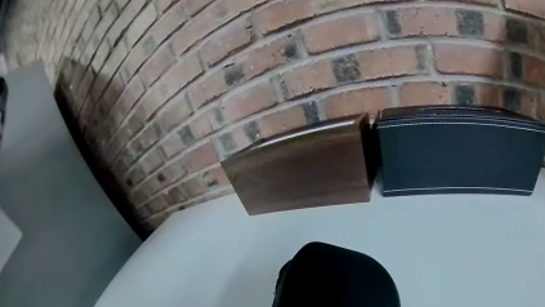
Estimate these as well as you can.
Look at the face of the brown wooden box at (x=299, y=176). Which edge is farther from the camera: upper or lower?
Lower.

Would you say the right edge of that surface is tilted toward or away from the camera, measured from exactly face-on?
Toward.

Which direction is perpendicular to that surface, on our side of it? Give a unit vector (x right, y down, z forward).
(-0.44, 0.35, -0.83)

